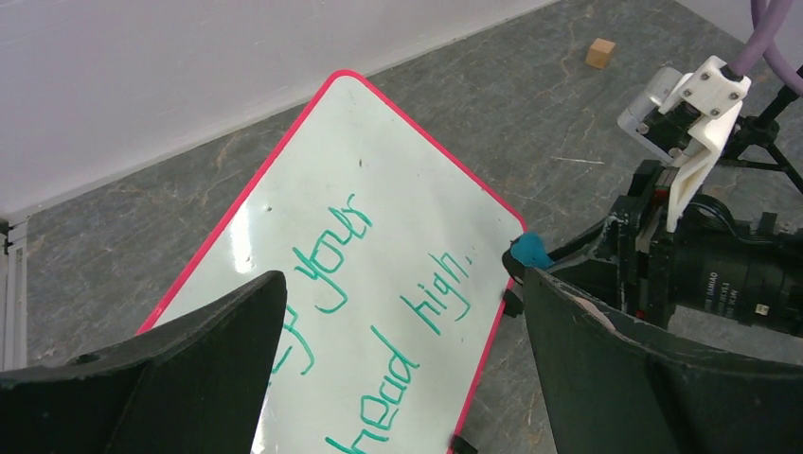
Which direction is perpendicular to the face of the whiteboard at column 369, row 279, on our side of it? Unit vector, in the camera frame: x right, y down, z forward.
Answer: [0.51, -0.18, -0.84]
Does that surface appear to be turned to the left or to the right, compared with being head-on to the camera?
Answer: right
